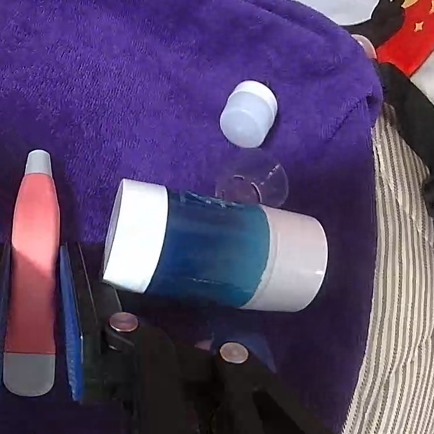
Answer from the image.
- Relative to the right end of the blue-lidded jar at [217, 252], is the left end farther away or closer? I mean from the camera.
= Closer.
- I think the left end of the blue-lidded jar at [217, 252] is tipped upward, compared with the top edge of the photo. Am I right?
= Yes.
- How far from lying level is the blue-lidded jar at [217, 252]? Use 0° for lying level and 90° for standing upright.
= 1°.
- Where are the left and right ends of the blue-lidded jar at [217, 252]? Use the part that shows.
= [107, 230] and [325, 270]
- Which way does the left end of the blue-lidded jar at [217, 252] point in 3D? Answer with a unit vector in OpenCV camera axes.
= x=-0.91, y=-0.19, z=-0.36
